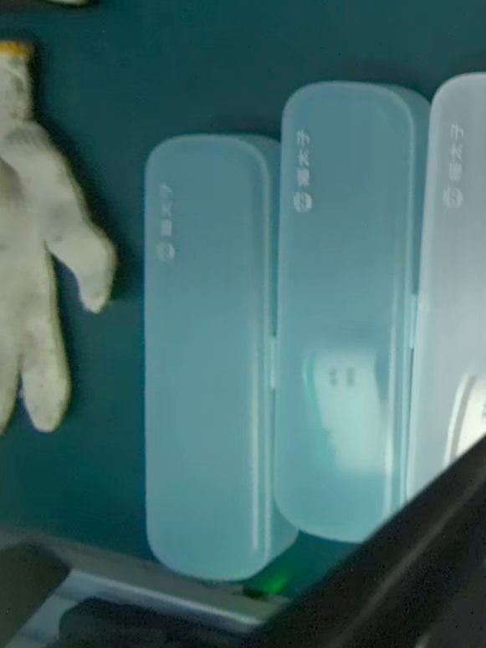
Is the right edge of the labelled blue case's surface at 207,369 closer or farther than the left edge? closer
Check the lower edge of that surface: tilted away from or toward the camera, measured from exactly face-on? away
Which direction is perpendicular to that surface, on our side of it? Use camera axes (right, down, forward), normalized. x=-0.75, y=0.26, z=-0.61
